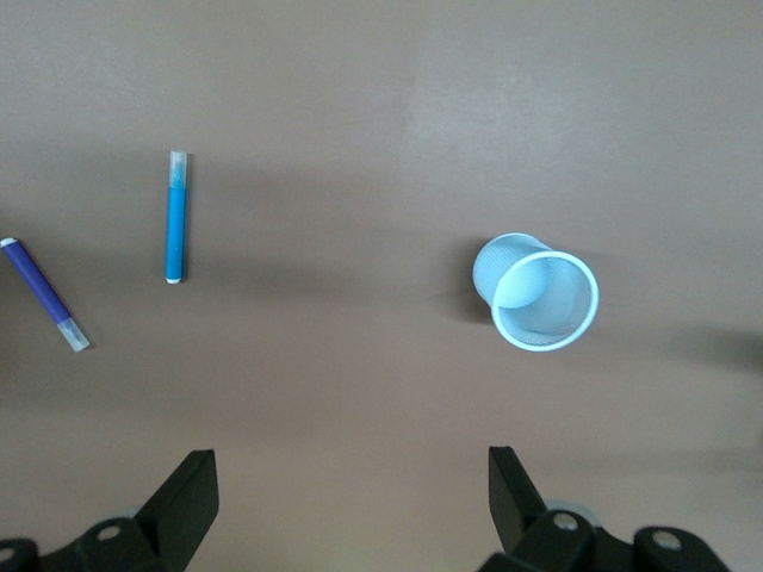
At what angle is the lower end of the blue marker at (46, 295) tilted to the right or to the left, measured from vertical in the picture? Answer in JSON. {"direction": "right", "degrees": 35}
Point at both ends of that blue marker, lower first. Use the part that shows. (83, 348) and (6, 238)
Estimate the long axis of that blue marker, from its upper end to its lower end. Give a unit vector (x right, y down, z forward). [0.41, 0.88, 0.26]
